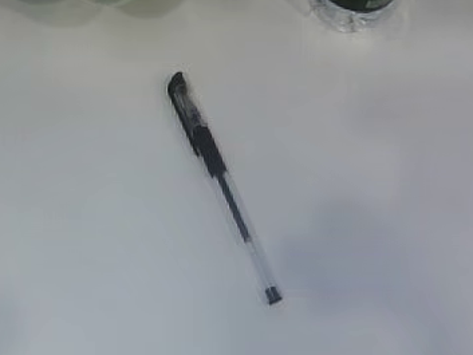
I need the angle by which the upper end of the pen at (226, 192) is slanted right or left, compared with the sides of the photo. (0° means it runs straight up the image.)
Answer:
Left by 25°
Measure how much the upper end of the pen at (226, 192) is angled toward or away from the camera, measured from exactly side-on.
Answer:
Away by 14°
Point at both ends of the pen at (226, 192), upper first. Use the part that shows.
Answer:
(171, 75) and (278, 302)
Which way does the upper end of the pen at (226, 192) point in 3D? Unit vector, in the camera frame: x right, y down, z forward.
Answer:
(-0.41, -0.88, 0.25)
